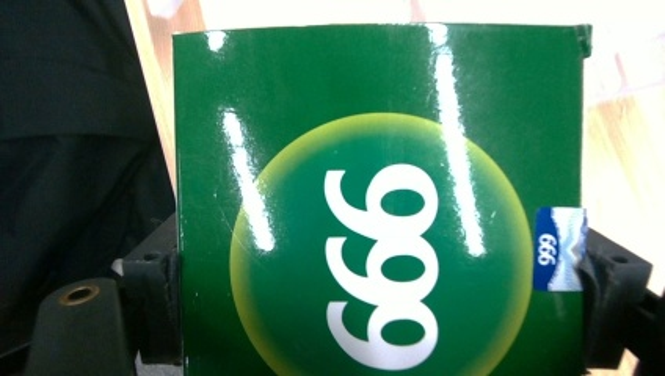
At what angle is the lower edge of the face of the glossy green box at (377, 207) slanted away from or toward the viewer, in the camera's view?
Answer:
7 degrees away
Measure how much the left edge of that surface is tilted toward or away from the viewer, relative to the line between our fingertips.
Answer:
2 degrees away
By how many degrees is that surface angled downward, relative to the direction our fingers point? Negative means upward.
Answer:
-15
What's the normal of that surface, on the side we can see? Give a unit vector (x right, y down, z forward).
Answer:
x=-0.02, y=0.06, z=-1.00
